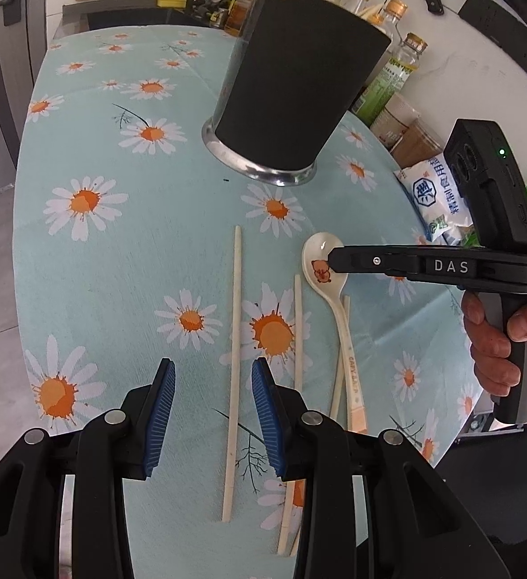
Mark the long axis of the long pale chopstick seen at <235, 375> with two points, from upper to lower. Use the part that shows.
<238, 225> and <227, 521>

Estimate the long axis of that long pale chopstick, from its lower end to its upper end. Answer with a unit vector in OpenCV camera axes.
(-0.02, -0.91, 0.42)

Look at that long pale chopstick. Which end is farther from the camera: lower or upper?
upper

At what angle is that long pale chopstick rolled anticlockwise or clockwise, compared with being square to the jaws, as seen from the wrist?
4° clockwise

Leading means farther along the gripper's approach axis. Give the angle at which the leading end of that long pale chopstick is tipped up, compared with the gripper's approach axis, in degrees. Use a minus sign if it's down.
52

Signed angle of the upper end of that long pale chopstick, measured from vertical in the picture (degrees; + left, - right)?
-2

